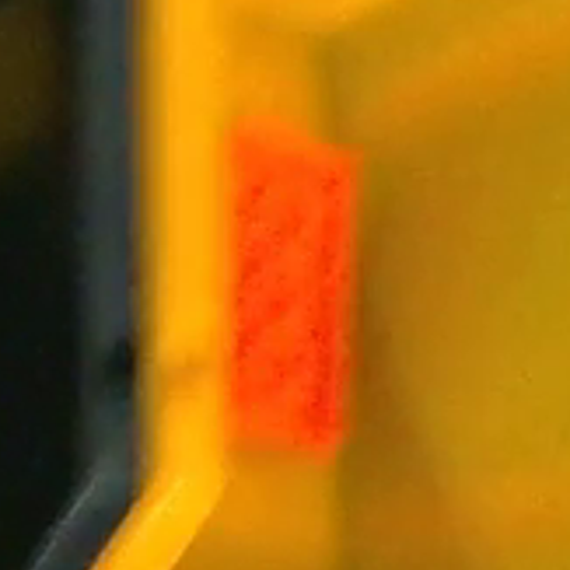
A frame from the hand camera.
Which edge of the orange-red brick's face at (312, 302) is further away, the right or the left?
the right edge
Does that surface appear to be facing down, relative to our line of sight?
no
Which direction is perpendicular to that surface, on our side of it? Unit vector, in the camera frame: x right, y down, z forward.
(0.65, -0.25, -0.71)
